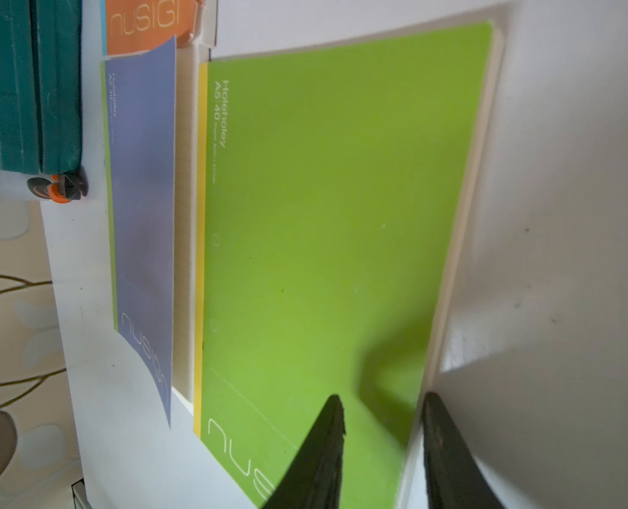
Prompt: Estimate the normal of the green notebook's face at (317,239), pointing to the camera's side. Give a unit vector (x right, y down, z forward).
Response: x=-0.69, y=0.12, z=-0.72

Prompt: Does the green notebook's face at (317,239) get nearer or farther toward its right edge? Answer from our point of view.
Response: nearer

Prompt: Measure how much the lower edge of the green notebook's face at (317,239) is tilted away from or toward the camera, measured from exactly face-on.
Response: 7° away

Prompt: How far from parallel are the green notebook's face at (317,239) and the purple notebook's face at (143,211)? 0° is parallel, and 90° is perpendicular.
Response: 3°

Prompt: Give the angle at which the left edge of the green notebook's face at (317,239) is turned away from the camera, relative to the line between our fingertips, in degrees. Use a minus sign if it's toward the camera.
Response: 31

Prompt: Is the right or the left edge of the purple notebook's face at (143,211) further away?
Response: left

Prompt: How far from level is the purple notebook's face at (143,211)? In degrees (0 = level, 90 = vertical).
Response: 2°

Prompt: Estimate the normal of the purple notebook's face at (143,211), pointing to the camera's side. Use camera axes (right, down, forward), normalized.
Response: x=-0.72, y=0.10, z=-0.69

